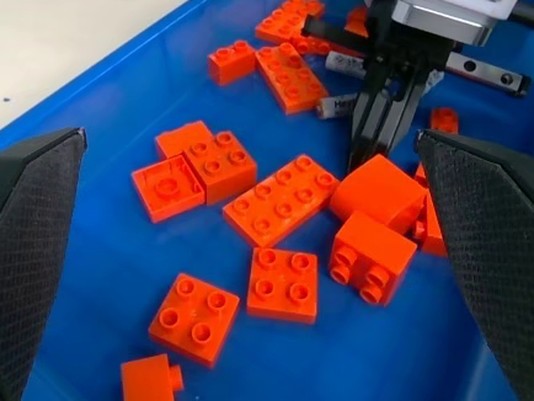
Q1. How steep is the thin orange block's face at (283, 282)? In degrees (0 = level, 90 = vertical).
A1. 3 deg

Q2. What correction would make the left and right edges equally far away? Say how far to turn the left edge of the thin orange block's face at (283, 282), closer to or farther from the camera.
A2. Turn it farther from the camera by 5 deg

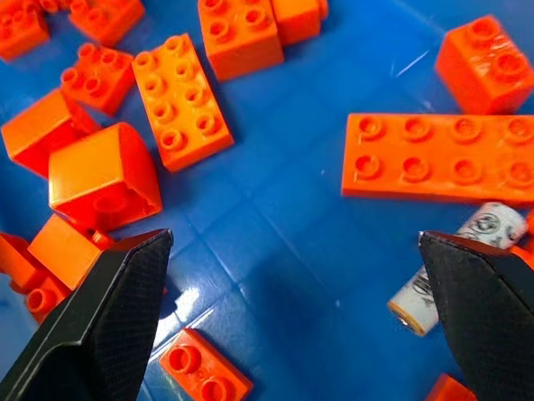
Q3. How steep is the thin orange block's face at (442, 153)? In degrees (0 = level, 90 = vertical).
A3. 3 deg

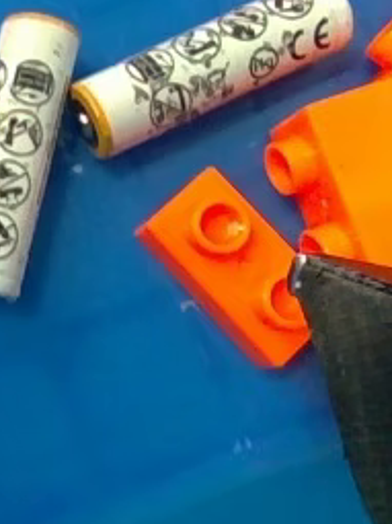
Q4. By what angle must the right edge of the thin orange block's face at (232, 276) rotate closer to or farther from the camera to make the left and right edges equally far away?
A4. Turn it closer to the camera by 17 deg

